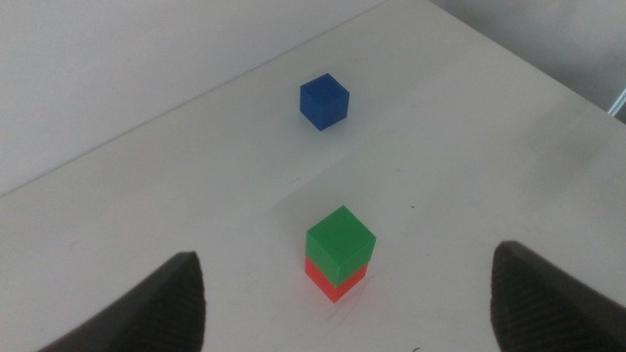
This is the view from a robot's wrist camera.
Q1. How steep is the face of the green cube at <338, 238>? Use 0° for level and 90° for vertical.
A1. 4 degrees

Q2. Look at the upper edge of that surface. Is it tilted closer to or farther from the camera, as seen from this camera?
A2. farther

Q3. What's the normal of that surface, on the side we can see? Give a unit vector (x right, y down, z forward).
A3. [-0.01, -0.55, -0.84]

